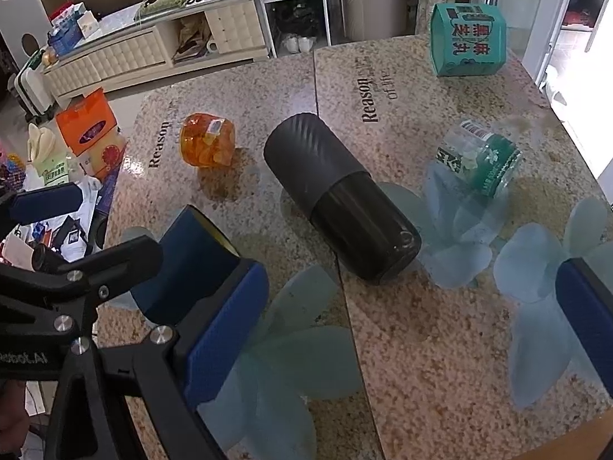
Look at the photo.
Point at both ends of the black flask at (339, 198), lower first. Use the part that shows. (401, 271) and (281, 122)
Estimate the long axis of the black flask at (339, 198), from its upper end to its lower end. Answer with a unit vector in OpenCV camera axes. x=0.56, y=0.75, z=-0.36
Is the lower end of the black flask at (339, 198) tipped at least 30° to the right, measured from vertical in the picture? yes
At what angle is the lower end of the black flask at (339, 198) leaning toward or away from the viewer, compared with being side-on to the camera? toward by 23°
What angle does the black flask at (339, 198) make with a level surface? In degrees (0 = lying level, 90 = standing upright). 8°
